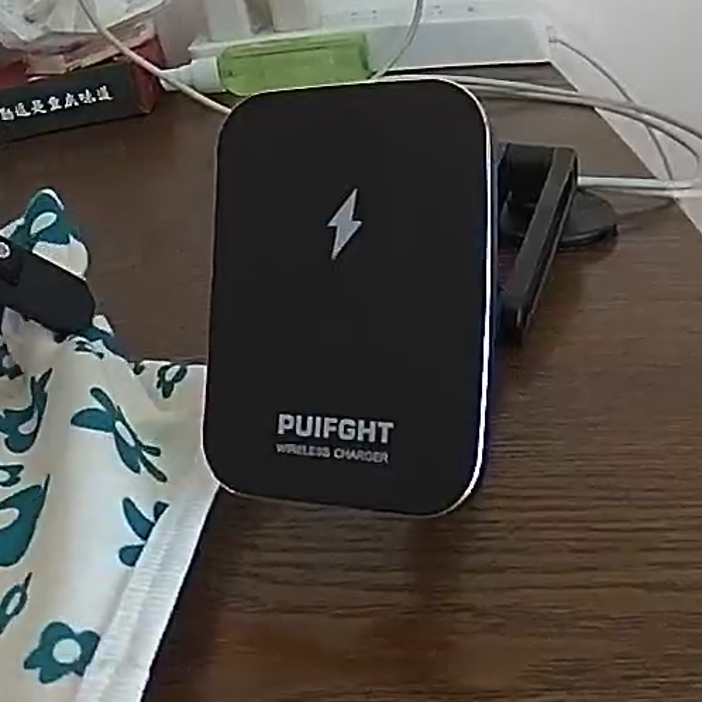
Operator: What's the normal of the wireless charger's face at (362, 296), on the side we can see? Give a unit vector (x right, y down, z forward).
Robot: x=-0.36, y=-0.12, z=-0.92
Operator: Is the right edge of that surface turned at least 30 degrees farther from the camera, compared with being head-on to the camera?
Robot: no
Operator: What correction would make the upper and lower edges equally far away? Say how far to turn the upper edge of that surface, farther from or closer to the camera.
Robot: turn it 10 degrees closer to the camera
